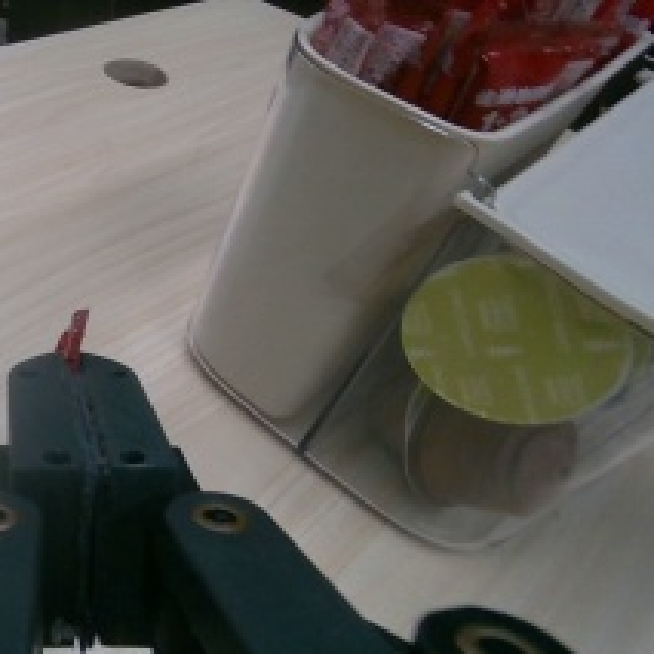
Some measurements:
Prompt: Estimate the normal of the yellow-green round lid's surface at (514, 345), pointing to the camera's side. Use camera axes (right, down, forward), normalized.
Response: x=-0.39, y=0.44, z=-0.81

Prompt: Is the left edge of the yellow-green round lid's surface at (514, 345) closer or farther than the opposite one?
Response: Farther

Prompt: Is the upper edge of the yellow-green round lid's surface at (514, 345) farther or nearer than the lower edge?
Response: Nearer

